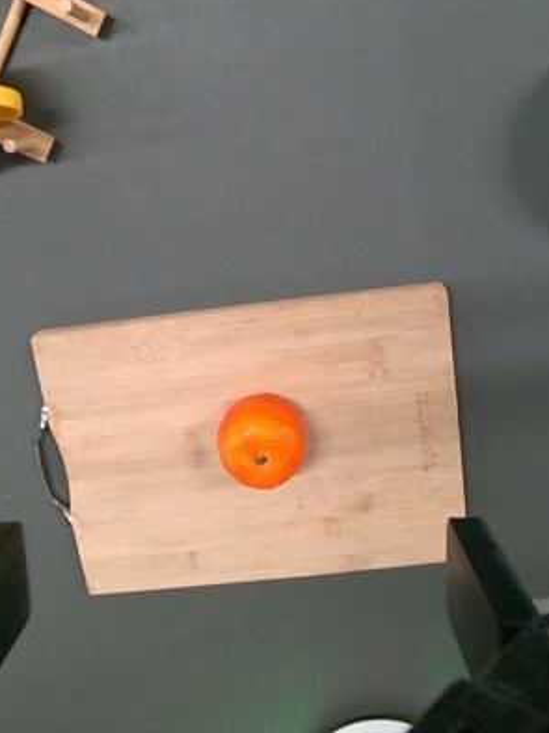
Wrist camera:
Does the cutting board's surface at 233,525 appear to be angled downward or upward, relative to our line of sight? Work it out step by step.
Normal (right, down, forward): (-0.05, 0.32, -0.95)
Result: Downward
